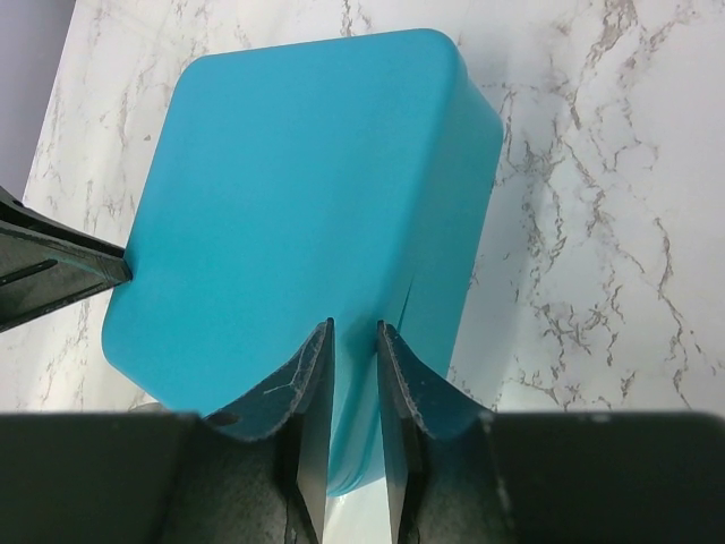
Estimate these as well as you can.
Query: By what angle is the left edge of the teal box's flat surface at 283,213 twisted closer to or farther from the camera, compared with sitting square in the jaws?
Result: Farther by 33 degrees.
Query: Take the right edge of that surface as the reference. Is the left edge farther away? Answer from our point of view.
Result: Yep.
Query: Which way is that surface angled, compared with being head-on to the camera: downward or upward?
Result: Up.
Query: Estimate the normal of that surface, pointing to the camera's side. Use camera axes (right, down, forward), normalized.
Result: x=-0.54, y=-0.21, z=-0.82
